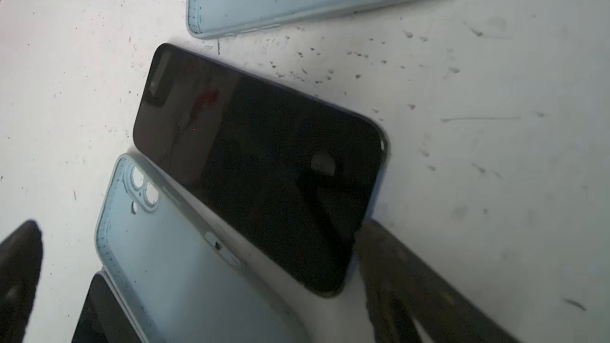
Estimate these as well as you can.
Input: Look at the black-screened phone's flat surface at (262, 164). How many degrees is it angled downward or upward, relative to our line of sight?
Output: Down by 4 deg.
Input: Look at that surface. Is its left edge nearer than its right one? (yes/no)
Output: No.
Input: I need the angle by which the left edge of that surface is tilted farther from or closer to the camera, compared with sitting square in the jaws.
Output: Farther by 42 deg.
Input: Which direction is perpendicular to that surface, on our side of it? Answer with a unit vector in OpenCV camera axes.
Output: (-0.40, 0.08, -0.91)
